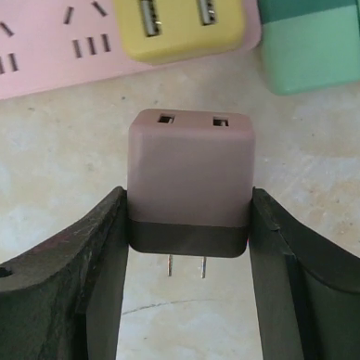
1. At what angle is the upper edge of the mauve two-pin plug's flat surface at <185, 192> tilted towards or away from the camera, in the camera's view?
towards the camera by 22°
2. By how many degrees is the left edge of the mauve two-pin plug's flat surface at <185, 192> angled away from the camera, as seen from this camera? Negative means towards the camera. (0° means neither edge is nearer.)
3
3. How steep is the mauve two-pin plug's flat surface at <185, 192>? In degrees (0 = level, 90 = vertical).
6°
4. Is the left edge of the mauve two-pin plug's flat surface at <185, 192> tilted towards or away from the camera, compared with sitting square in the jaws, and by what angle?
away from the camera by 1°
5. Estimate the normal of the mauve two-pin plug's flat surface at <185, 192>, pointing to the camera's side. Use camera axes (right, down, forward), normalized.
x=-0.07, y=0.34, z=-0.94
